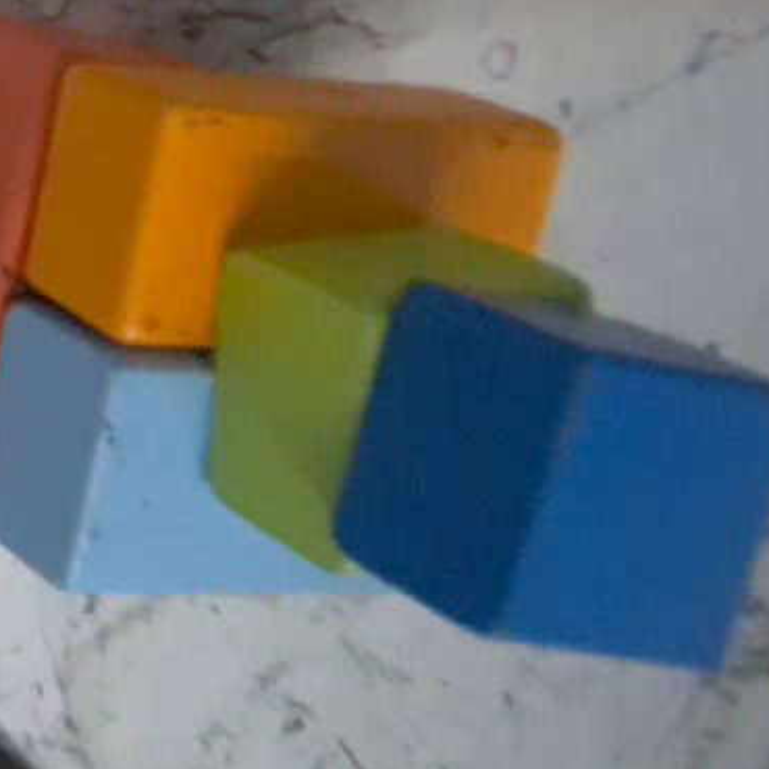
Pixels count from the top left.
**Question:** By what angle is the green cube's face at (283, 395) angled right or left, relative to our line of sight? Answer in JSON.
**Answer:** {"direction": "left", "degrees": 34}

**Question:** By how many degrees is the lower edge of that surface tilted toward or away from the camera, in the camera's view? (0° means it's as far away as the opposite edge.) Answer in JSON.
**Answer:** {"direction": "away", "degrees": 16}

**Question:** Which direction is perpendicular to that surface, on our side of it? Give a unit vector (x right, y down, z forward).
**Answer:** [-0.52, 0.23, -0.82]

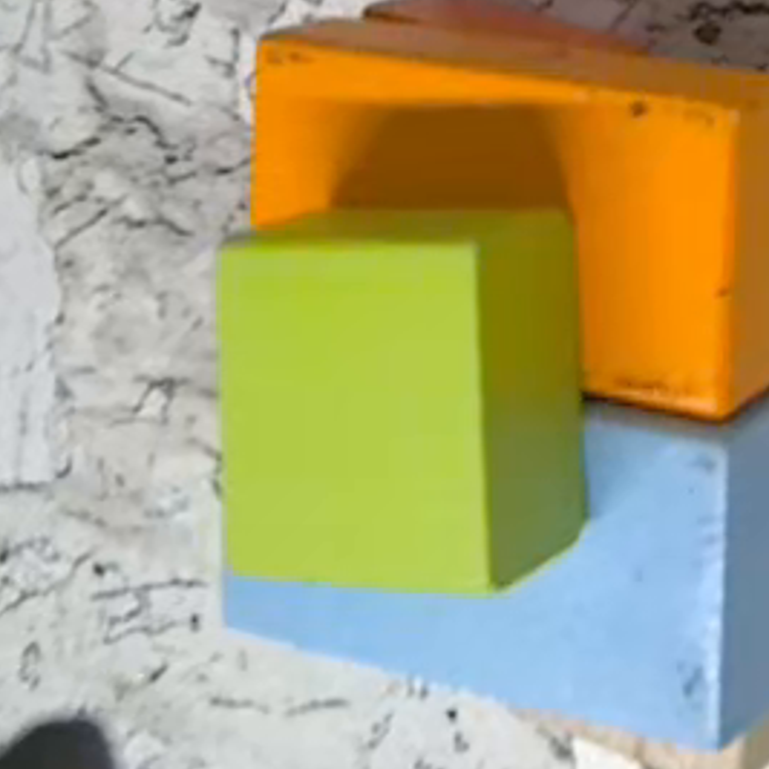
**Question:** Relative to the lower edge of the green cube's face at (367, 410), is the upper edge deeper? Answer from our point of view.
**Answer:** No

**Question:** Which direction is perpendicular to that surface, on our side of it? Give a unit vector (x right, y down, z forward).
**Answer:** [-0.62, 0.25, -0.74]

